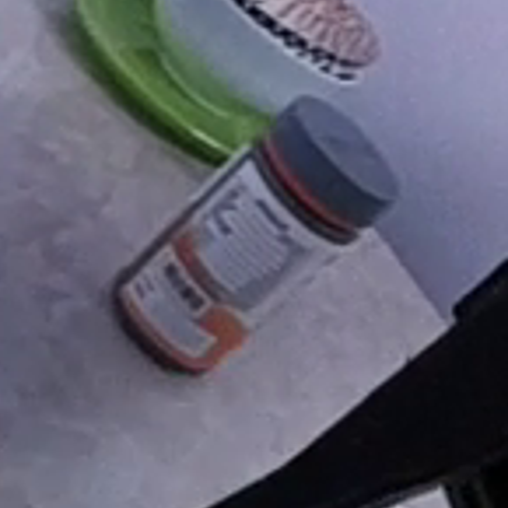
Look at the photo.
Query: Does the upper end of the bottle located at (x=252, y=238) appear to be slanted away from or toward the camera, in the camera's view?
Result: Toward the camera
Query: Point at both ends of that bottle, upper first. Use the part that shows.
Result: (x=360, y=129) and (x=145, y=348)
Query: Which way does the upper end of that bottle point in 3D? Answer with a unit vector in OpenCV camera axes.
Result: x=0.65, y=-0.66, z=-0.38
